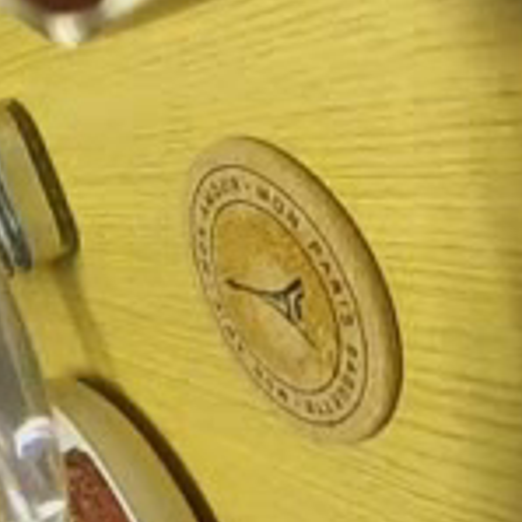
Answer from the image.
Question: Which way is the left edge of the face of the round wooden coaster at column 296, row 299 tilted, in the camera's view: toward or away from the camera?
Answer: away

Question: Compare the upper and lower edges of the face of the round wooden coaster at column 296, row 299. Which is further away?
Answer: lower

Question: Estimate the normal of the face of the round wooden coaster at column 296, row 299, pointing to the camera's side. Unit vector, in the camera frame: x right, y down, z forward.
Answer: (-0.83, 0.34, -0.44)

